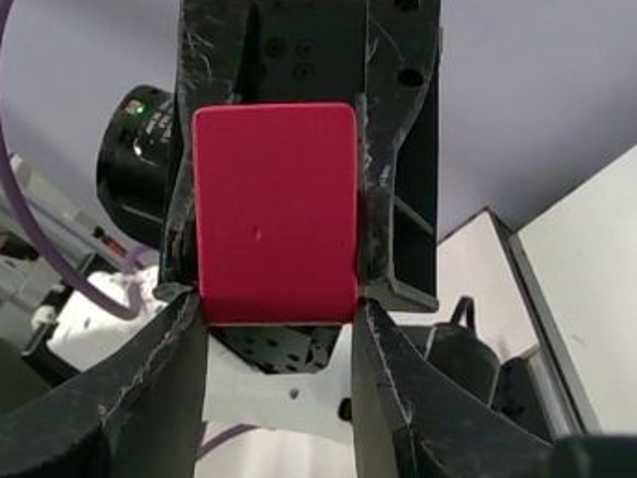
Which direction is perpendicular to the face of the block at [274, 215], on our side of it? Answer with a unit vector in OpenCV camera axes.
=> (-0.04, 0.17, -0.98)
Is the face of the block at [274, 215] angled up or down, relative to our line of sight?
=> down
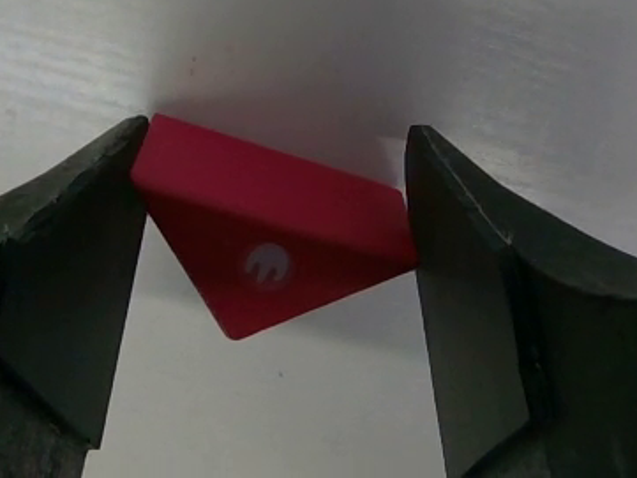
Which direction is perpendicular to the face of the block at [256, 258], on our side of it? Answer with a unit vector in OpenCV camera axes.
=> (-0.05, 0.67, -0.74)
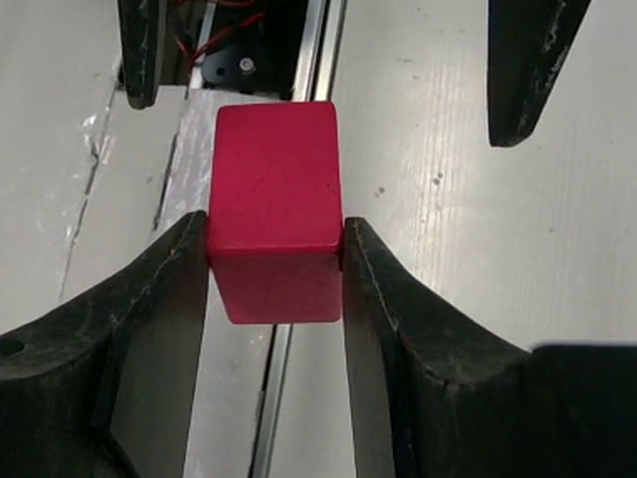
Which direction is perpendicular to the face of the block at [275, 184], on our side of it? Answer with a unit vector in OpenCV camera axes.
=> (-0.01, -0.47, -0.88)
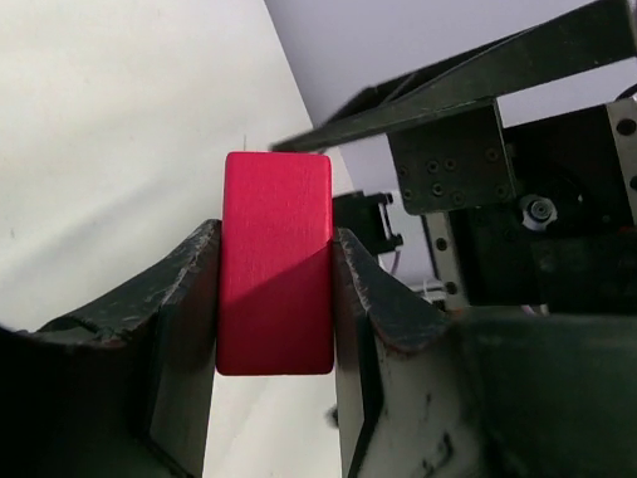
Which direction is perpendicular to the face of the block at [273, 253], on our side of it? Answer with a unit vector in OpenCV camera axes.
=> (0.10, -0.22, -0.97)
